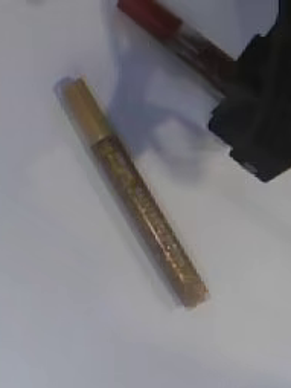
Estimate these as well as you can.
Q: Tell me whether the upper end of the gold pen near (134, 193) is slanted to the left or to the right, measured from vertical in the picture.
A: To the left.
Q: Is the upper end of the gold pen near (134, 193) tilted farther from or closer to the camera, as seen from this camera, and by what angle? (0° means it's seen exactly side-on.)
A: 3° closer to the camera.
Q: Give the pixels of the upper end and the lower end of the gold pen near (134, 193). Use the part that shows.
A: (70, 80) and (198, 304)
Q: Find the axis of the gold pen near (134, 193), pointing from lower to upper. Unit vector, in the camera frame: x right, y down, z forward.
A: x=-0.50, y=-0.86, z=-0.07
